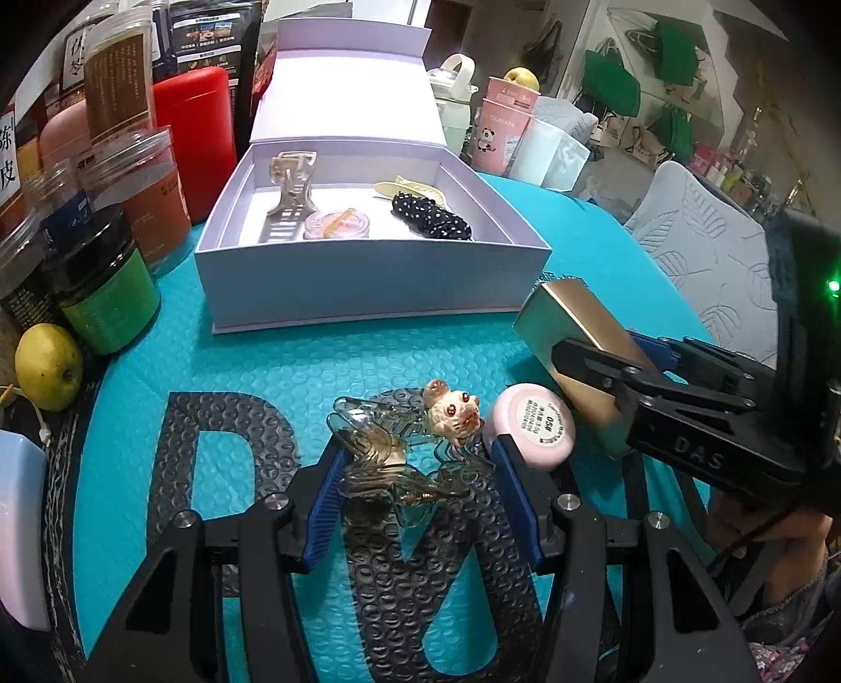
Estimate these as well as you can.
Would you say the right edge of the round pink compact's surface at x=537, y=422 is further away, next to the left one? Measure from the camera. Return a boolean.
True
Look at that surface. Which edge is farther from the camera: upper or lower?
Upper
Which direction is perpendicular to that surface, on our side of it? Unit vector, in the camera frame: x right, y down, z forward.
[0.19, -0.64, -0.74]
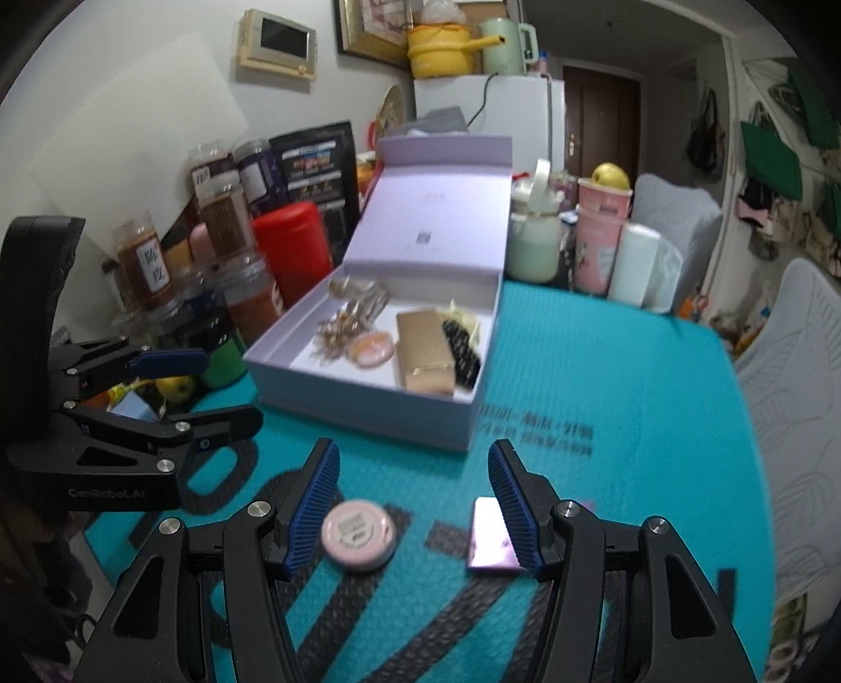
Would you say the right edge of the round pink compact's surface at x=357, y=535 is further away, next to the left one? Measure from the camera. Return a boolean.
False
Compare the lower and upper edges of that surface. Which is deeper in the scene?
Upper
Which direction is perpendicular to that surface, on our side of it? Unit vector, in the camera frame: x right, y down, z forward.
[-0.07, -0.80, -0.59]
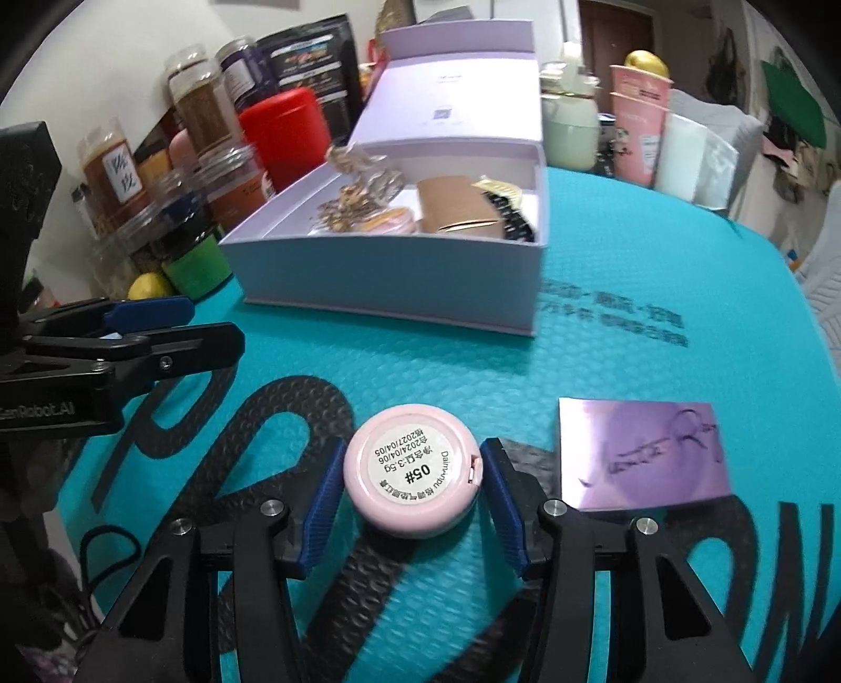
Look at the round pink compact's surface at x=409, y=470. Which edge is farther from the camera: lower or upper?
Upper
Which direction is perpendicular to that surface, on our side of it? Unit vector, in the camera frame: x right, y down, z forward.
[-0.09, -0.65, -0.75]
